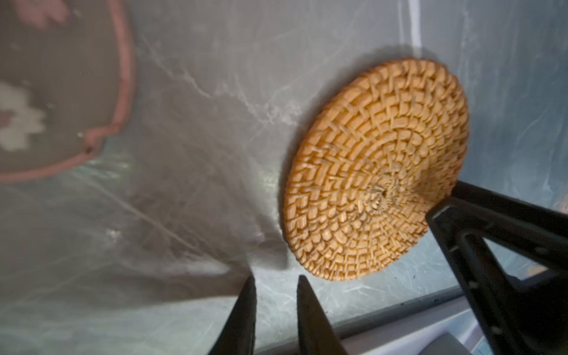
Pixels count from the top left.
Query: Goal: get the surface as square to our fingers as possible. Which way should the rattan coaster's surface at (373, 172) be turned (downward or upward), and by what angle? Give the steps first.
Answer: Normal (right, down, forward): (0.36, 0.38, -0.85)
Fingers: (-0.03, -0.46, 0.89)
Result: turn it 4° downward
